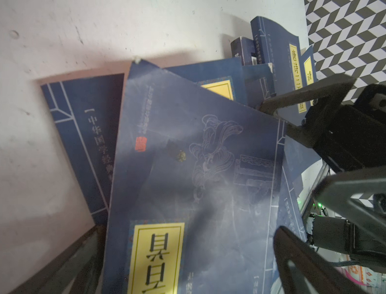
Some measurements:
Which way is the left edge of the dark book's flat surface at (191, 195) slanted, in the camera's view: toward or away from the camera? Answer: Toward.
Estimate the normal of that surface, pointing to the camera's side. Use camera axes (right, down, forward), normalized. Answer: x=0.53, y=-0.02, z=-0.85
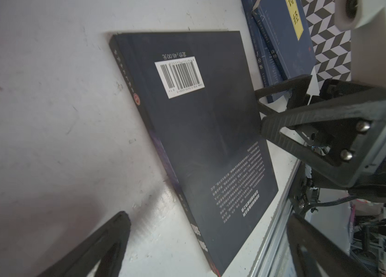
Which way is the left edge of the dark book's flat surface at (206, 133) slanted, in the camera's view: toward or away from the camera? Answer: Toward.
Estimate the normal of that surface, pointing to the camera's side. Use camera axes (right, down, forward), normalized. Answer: x=0.59, y=-0.08, z=-0.80
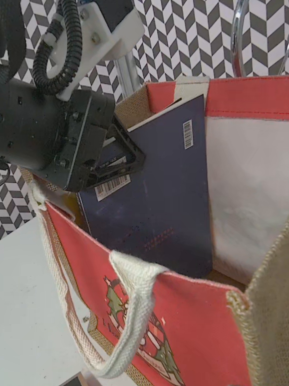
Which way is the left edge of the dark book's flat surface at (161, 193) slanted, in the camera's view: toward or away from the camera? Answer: Toward.
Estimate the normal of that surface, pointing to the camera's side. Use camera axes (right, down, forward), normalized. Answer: x=0.64, y=0.28, z=-0.71
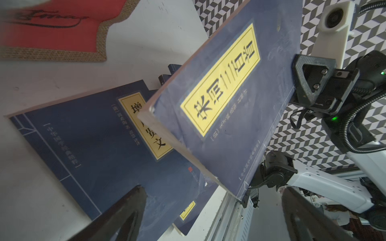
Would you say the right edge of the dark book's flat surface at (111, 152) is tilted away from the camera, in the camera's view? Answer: Yes.
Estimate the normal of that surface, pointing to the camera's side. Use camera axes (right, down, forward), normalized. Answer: x=0.61, y=-0.30, z=-0.73
